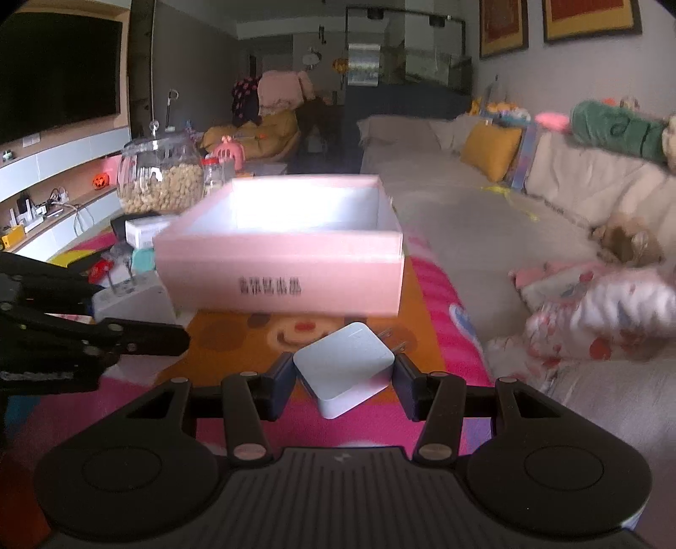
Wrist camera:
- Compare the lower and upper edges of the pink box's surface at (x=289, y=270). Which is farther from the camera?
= The lower edge.
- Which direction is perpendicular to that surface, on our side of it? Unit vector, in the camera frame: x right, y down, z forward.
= x=-0.05, y=0.45, z=-0.89
